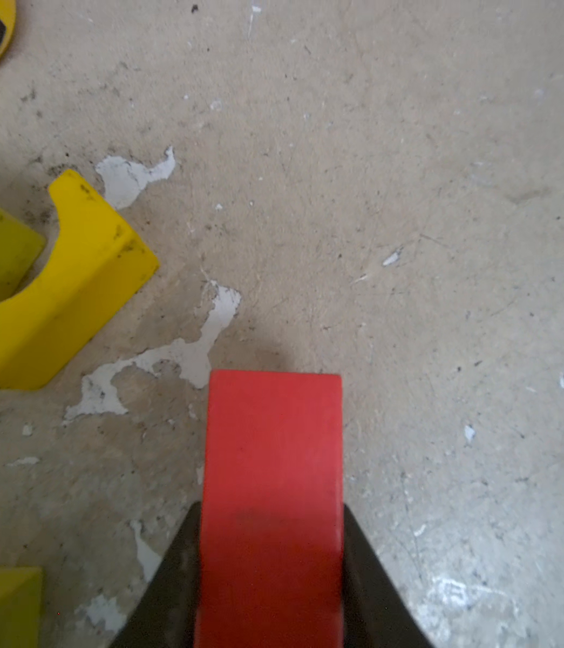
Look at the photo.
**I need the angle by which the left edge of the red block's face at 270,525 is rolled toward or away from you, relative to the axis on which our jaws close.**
0°

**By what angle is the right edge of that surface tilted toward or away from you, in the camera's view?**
away from me by 1°

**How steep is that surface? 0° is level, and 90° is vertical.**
2°

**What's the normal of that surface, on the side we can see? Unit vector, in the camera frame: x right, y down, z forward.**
(0.04, -0.16, -0.99)

